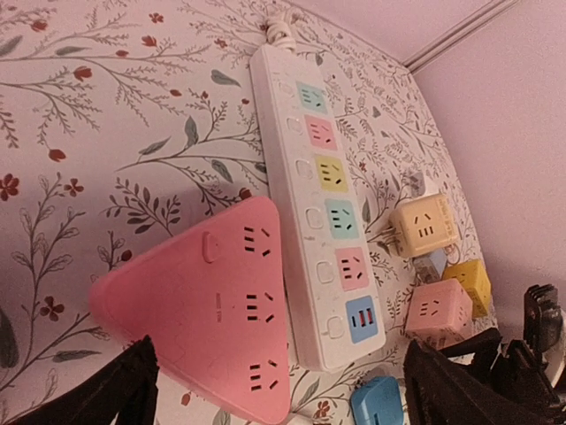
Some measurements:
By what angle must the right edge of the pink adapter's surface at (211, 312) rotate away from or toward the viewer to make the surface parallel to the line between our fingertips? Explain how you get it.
Normal (right, down, forward): (0.72, -0.27, -0.64)
Line between the fingertips: (1.00, 0.00, 0.00)
Result: Turn it toward the viewer by 46 degrees.

